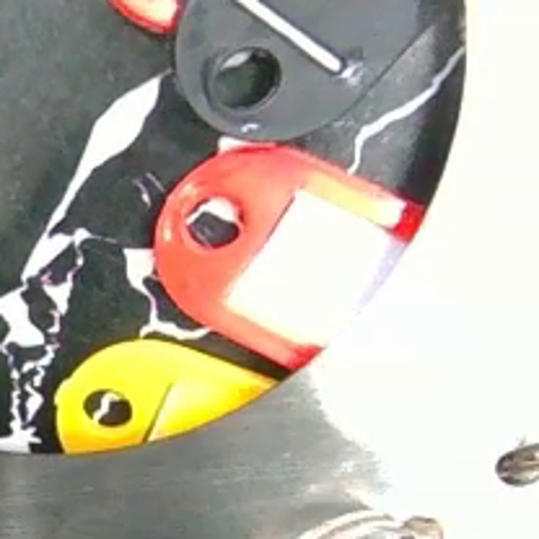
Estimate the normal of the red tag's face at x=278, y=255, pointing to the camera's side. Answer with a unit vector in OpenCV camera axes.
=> (0.02, 0.16, -0.99)
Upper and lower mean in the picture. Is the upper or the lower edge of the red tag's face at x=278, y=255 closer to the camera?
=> upper
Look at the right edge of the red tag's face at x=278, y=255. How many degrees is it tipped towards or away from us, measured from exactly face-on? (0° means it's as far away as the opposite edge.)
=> away by 2 degrees
